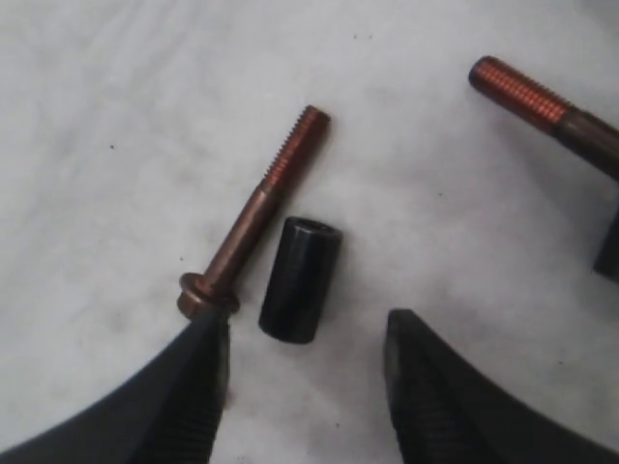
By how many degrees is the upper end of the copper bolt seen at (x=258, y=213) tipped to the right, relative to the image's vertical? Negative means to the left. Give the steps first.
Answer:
Ends: upper (x=321, y=111); lower (x=191, y=320)
Result: 32
